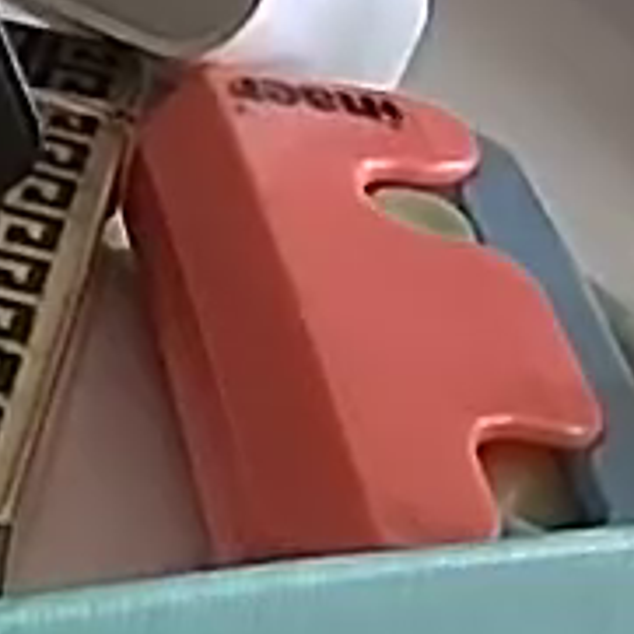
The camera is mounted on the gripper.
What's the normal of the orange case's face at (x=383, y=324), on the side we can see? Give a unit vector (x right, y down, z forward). x=0.30, y=-0.80, z=-0.52
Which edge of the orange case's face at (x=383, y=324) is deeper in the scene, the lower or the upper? The upper edge.
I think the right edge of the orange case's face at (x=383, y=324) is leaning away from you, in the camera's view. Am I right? Yes.
